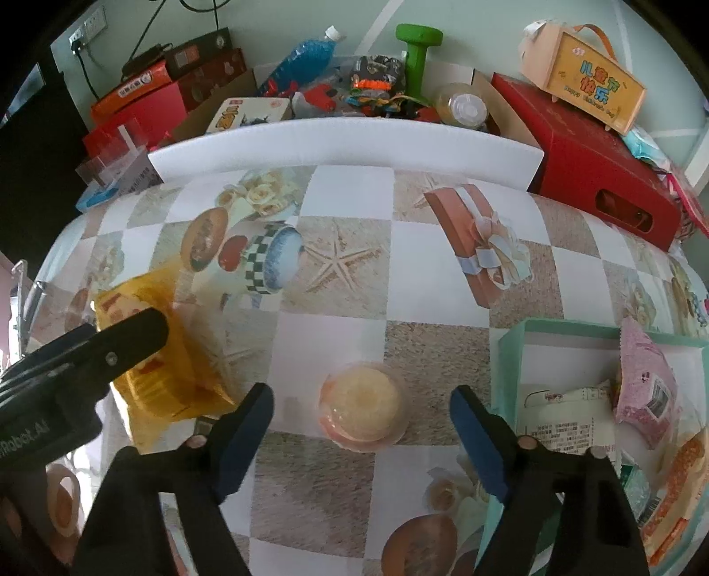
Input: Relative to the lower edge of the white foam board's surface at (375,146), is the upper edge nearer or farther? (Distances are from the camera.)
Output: Nearer
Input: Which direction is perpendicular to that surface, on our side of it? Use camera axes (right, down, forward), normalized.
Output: x=-0.11, y=0.70, z=-0.71
